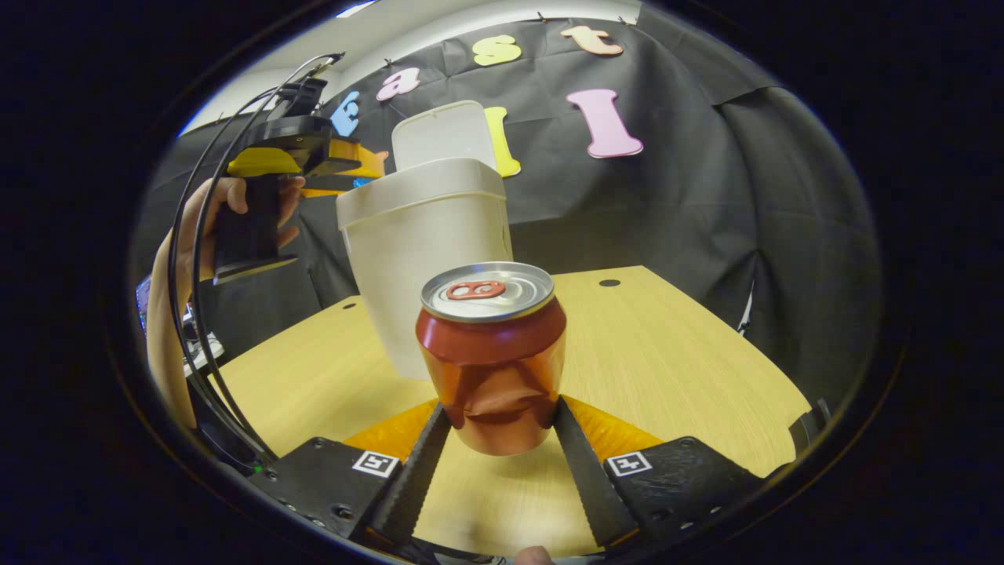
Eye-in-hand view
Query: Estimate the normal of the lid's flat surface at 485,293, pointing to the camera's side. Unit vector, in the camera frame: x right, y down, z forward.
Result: [-0.06, -0.89, -0.45]
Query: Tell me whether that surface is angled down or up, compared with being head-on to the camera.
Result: Up.
